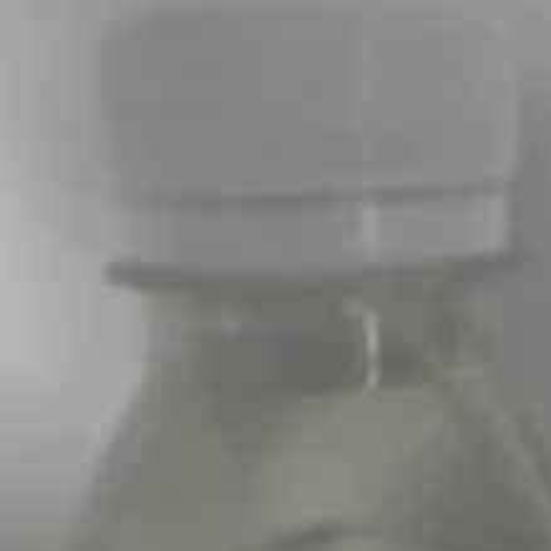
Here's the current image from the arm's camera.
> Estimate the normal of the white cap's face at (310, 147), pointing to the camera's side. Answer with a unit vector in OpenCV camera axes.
(0.08, 0.14, -0.99)
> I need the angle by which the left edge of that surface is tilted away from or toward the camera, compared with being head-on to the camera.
Toward by 6 degrees
